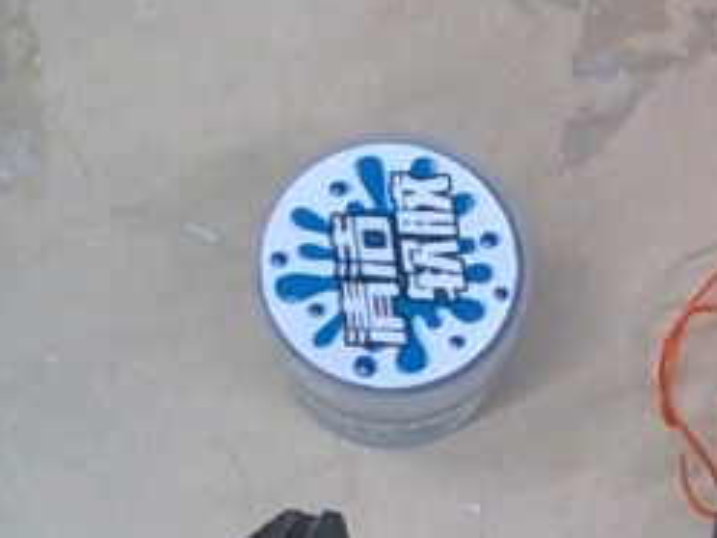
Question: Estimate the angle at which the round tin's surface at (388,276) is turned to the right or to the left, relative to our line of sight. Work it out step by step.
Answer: Normal (right, down, forward): [-0.04, -0.28, -0.96]
Result: left by 1°

